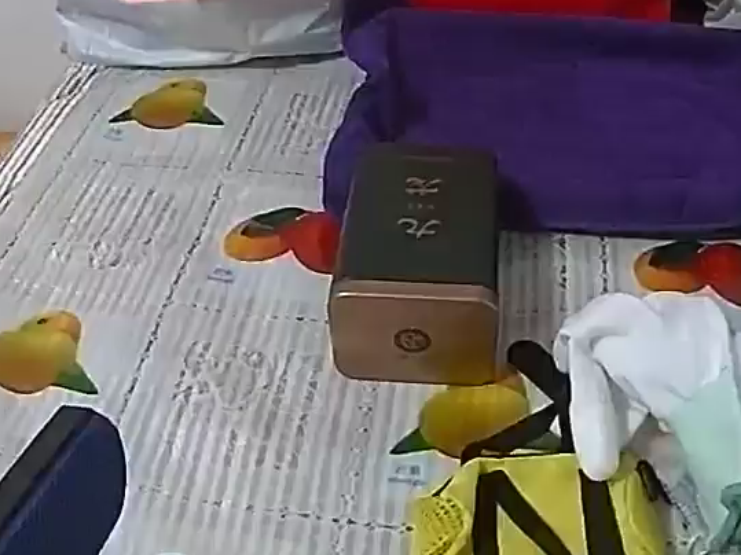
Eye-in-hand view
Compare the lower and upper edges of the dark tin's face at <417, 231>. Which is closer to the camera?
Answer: The lower edge.
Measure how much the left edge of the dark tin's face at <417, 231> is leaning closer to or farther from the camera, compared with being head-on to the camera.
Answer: Farther from the camera by 1°.
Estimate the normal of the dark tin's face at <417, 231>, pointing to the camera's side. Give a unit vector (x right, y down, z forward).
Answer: [-0.05, -0.70, -0.72]
